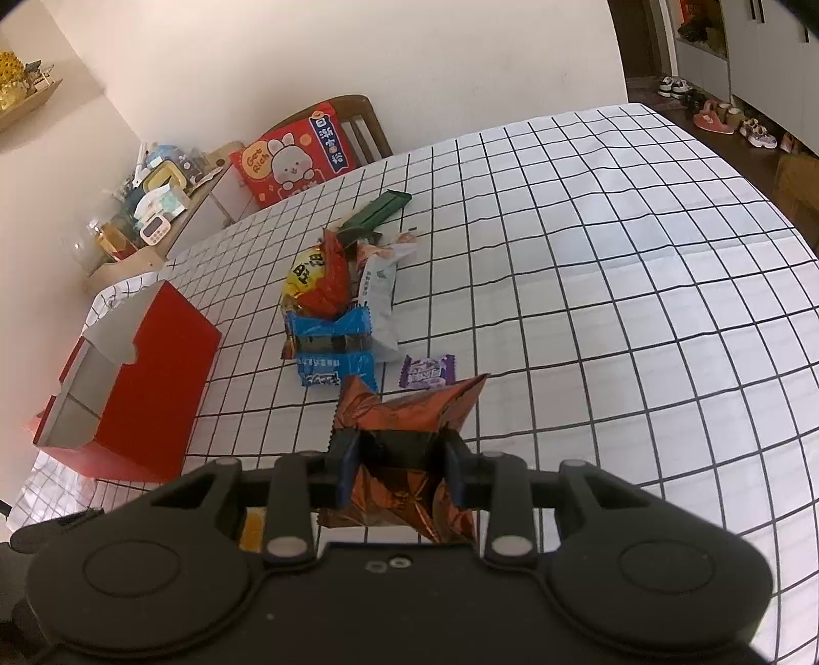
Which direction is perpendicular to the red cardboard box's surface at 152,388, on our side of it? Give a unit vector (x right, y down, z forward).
(0.93, -0.24, -0.29)
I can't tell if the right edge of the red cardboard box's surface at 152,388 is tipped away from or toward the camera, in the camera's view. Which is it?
Away
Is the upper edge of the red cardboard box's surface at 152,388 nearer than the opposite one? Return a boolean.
False
